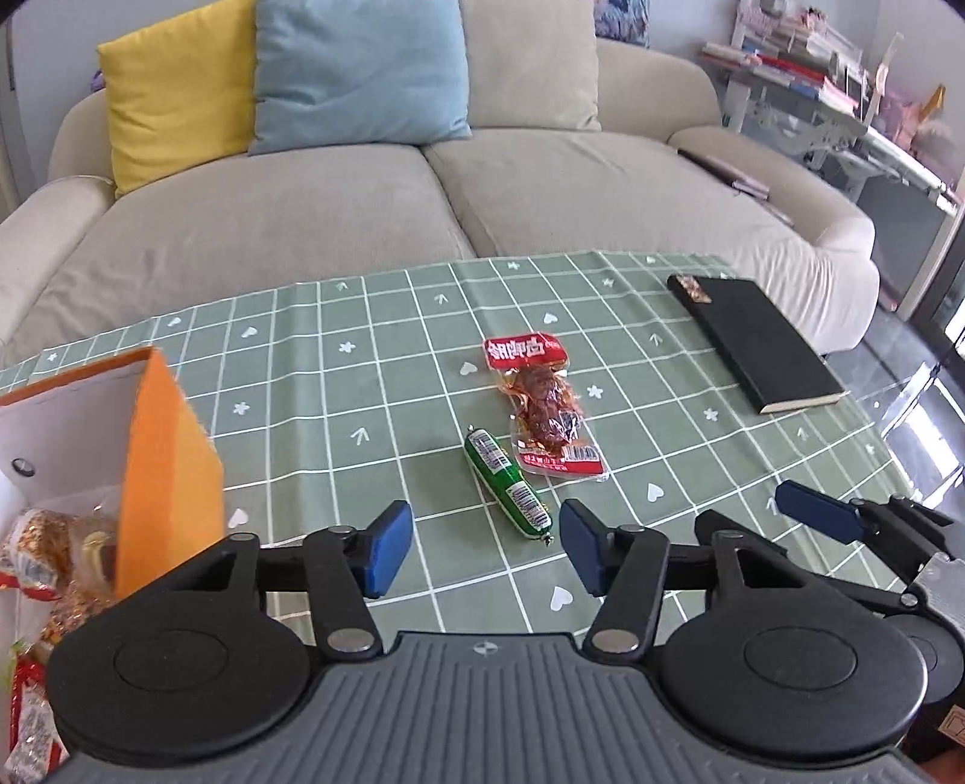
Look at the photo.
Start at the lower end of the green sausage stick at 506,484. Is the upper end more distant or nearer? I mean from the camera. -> More distant
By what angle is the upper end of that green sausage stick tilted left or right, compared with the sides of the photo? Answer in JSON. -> {"direction": "left", "degrees": 36}
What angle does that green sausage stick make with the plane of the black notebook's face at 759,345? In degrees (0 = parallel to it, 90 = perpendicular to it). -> 1 degree
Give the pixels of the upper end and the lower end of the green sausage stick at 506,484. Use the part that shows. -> 467,428 and 546,538
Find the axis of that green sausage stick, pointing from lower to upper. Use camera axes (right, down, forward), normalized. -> (-0.51, -0.66, 0.55)
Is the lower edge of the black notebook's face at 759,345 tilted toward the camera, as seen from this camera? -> Yes
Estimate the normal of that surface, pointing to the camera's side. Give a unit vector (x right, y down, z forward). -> (0.06, -0.67, -0.74)
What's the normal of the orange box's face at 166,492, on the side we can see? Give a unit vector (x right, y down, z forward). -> (0.94, -0.19, 0.29)
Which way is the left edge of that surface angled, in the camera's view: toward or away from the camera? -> Toward
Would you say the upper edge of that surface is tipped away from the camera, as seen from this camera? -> Yes
